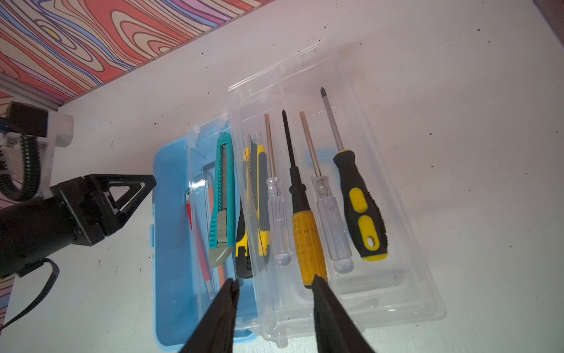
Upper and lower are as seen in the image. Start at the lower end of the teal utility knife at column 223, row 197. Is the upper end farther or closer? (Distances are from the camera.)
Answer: farther
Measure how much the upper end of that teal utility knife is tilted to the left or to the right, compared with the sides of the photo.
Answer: to the right by 2 degrees
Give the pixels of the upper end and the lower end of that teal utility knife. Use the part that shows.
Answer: column 226, row 132 and column 221, row 267
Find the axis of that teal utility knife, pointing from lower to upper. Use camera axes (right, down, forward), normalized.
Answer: x=-0.07, y=-0.93, z=0.37
